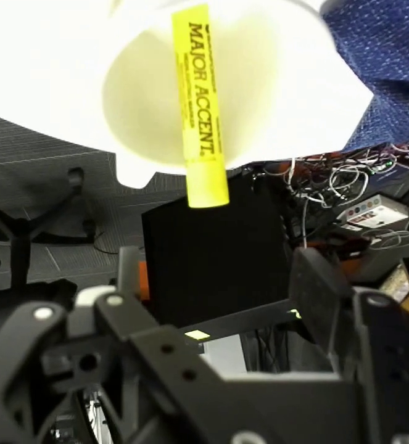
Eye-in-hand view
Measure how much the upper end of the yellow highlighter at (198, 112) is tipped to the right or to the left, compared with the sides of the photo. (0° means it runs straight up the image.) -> Left by 7°
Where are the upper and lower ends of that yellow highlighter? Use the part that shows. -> (186, 8) and (210, 207)
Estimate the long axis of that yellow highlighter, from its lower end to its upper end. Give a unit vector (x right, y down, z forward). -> (-0.12, -0.97, -0.19)
